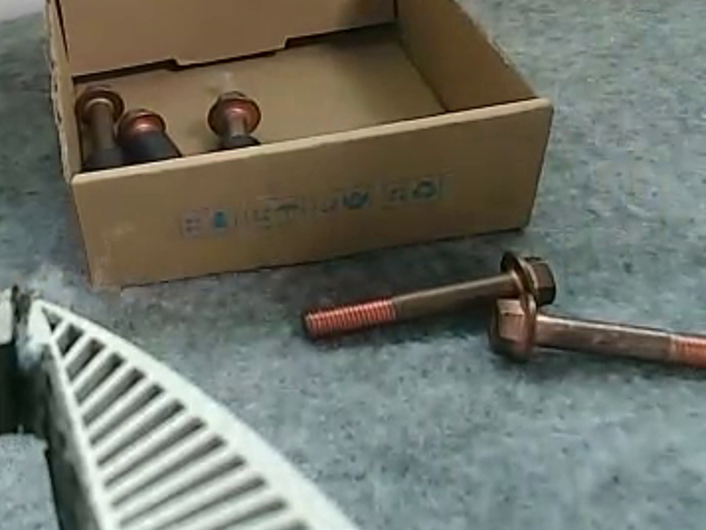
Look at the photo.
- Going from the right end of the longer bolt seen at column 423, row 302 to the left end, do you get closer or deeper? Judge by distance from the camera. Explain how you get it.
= Ends: left column 305, row 330; right column 552, row 272
Axis, right to left (right, down, forward): [-0.95, 0.26, -0.19]
Result: closer
